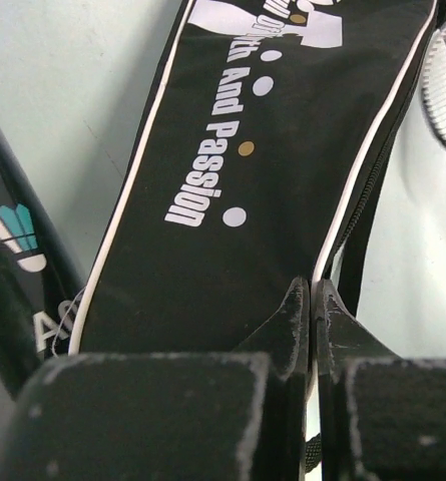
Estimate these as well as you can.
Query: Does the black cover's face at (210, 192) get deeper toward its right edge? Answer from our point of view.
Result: no
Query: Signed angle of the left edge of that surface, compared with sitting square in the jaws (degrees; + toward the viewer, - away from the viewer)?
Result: -5
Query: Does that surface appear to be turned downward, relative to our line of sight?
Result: no
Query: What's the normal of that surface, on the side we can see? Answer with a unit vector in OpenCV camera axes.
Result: [-0.31, -0.45, -0.84]
